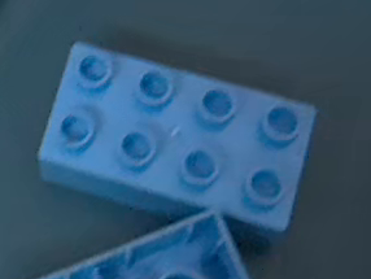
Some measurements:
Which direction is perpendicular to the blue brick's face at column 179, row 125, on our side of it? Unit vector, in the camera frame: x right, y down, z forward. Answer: x=0.10, y=-0.35, z=-0.93
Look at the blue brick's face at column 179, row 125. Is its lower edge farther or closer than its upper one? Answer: Closer.
